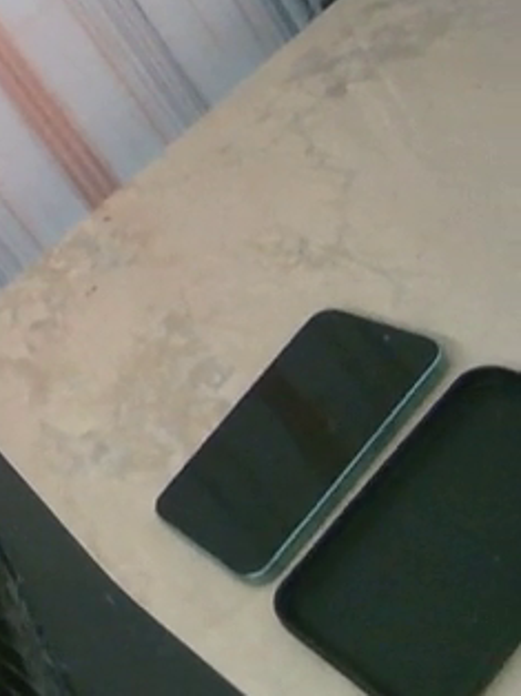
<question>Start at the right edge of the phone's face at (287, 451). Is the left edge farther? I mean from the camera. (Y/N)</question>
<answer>Y</answer>
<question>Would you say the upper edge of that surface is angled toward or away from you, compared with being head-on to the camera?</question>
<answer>away</answer>
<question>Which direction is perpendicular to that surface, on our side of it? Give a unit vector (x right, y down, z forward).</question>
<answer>x=-0.42, y=-0.62, z=-0.67</answer>
